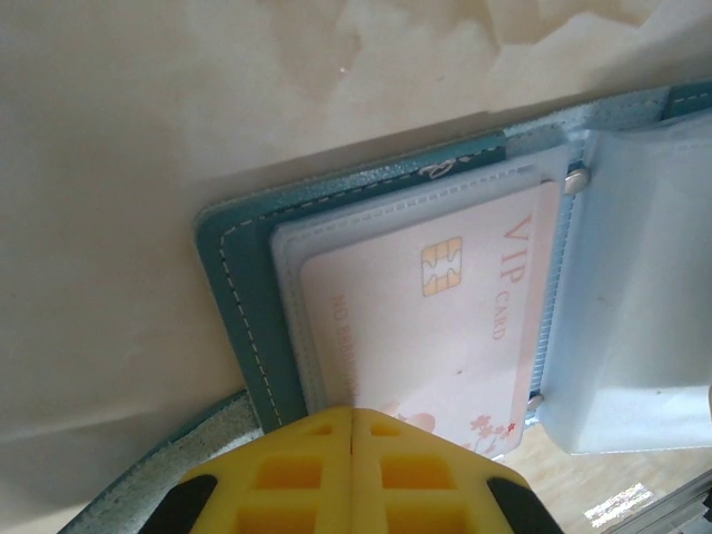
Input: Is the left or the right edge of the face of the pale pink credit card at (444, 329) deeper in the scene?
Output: right
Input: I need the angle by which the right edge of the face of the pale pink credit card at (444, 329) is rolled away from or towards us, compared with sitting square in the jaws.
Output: 22 degrees away
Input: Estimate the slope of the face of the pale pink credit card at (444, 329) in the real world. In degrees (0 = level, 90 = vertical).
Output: 2 degrees
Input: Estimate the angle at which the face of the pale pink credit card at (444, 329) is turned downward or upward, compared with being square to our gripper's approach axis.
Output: 4 degrees down
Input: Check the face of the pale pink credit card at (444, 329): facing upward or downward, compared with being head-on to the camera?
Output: down
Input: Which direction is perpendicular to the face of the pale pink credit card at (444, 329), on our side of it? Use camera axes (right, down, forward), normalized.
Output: x=0.37, y=0.46, z=-0.80
